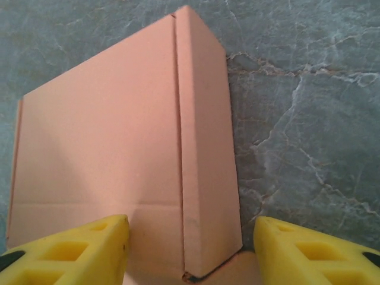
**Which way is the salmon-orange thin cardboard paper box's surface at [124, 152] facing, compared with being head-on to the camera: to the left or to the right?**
To the left

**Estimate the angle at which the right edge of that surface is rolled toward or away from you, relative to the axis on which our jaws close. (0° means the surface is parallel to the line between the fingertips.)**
Toward me by 32°

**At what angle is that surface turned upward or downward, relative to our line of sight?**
Upward by 5°

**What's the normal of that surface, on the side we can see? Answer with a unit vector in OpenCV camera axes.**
[-0.54, -0.09, -0.83]

